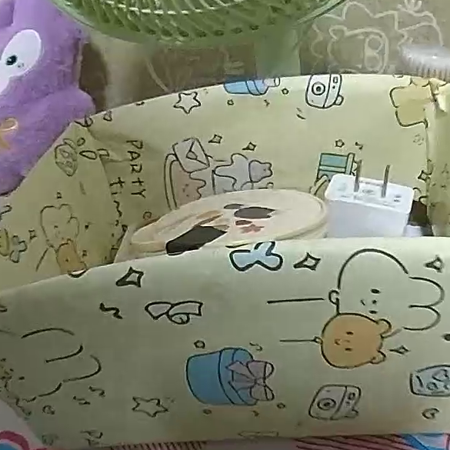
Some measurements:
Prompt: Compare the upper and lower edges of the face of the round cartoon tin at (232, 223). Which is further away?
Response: upper

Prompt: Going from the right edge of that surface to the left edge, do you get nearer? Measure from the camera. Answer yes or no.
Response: no

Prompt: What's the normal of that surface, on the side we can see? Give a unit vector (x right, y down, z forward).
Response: x=-0.14, y=-0.93, z=-0.34

